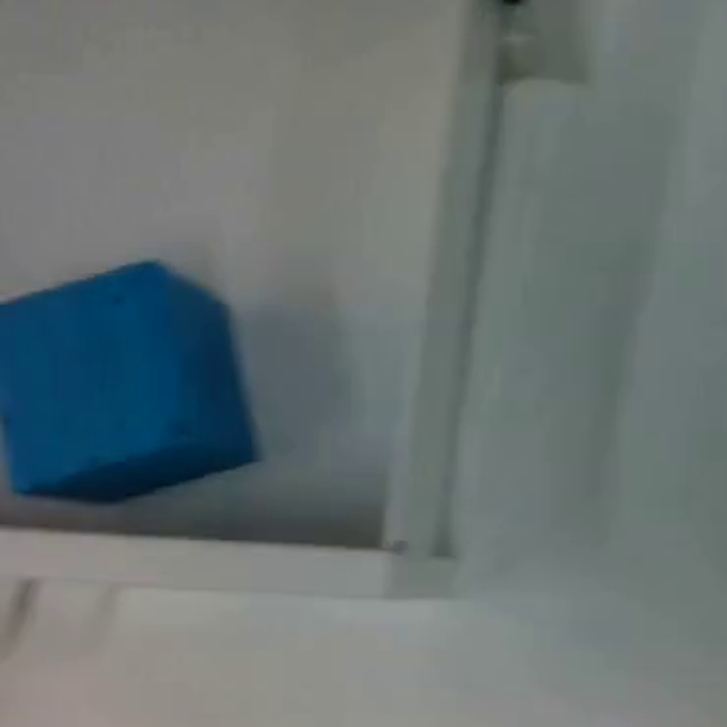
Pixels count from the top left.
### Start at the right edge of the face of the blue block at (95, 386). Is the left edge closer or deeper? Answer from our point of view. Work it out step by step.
Normal (right, down, forward): x=-0.25, y=-0.27, z=-0.93
Result: Deeper

